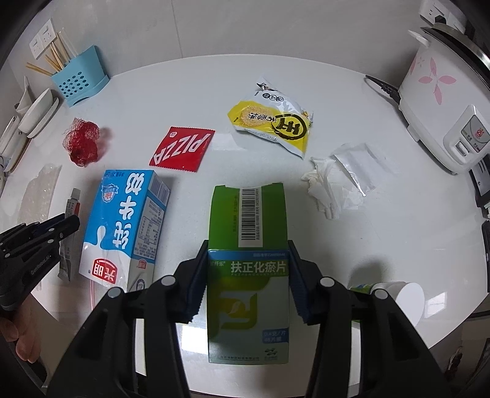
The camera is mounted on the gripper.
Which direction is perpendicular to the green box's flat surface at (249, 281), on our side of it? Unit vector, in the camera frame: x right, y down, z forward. [-0.02, -0.45, -0.89]
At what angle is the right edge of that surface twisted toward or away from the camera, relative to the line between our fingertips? 0°
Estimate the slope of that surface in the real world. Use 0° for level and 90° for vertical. 2°
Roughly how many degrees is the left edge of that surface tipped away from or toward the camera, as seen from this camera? 0°
